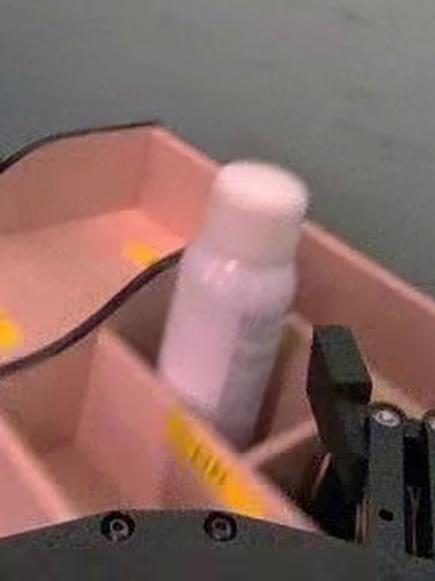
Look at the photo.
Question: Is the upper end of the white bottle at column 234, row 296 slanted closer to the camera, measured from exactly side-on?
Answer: yes

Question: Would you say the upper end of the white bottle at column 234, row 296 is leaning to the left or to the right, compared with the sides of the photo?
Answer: to the right

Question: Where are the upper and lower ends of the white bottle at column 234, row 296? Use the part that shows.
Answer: column 261, row 163 and column 204, row 438

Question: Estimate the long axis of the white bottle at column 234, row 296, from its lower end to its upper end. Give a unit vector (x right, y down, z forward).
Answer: x=0.19, y=-0.87, z=-0.45

